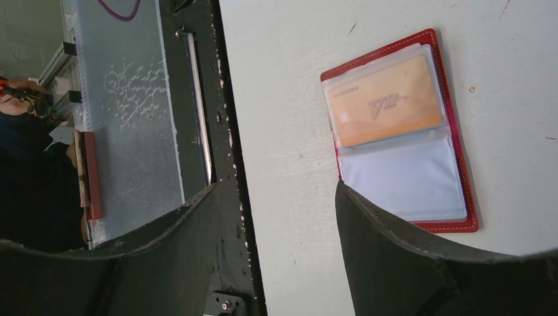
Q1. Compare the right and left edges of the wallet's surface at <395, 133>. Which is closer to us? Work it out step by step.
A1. Normal (right, down, forward): [-0.62, 0.12, -0.78]
Result: right

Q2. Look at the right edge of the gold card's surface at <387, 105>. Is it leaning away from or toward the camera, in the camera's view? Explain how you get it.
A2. Normal (right, down, forward): [-0.62, 0.12, -0.77]
Result: toward

